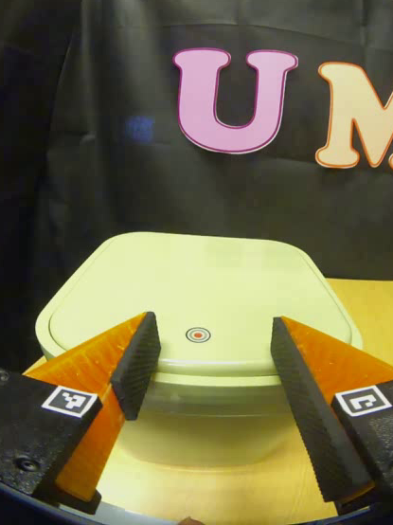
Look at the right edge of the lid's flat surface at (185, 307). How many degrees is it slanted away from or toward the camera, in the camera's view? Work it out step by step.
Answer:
Normal (right, down, forward): [0.05, -0.86, -0.51]
Result: Away from the camera by 3°
